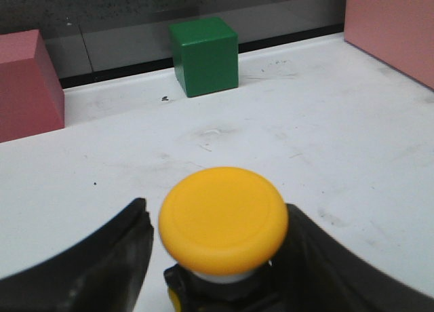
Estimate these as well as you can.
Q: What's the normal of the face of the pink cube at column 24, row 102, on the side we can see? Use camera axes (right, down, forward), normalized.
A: x=0.34, y=0.60, z=-0.72
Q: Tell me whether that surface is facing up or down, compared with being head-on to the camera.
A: down
